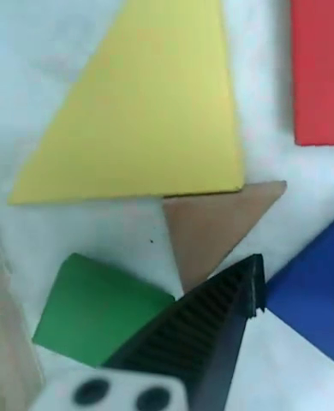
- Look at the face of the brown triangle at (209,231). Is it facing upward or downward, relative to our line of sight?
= Down.
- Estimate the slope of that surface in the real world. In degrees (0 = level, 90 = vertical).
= 4 degrees.
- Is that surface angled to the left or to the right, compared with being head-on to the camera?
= Left.
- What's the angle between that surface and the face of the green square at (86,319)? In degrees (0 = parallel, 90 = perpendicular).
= 3 degrees.
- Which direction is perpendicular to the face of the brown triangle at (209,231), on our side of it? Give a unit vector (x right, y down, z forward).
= x=-0.24, y=0.44, z=-0.87
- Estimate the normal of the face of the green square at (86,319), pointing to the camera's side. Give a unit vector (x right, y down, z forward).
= x=-0.30, y=0.41, z=-0.86
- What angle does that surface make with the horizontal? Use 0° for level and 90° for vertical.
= 0 degrees.
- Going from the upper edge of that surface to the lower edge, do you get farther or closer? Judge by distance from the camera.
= Farther.
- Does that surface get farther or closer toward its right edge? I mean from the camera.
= Closer.
